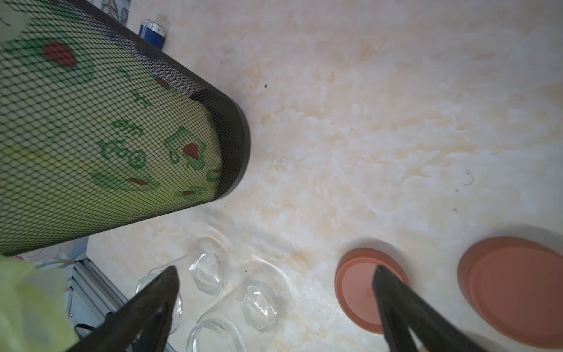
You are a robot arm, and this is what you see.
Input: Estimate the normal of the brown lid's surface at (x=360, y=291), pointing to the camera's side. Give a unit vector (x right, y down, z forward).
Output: (-0.39, 0.01, -0.92)
